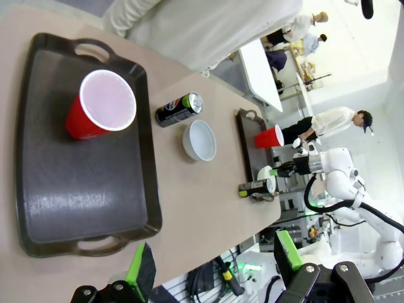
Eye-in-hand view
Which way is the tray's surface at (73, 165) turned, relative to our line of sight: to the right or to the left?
To the right
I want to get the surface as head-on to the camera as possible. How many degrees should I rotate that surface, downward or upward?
Turn it 11° downward
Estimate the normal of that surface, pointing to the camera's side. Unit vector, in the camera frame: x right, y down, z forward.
(0.80, -0.22, -0.57)
